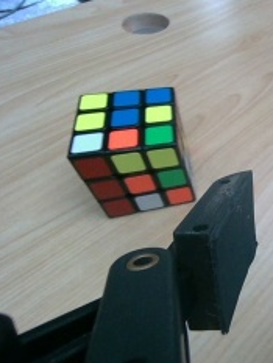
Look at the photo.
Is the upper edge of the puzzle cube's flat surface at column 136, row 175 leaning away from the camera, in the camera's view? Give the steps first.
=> Normal (right, down, forward): (-0.02, 0.74, -0.67)
Result: no
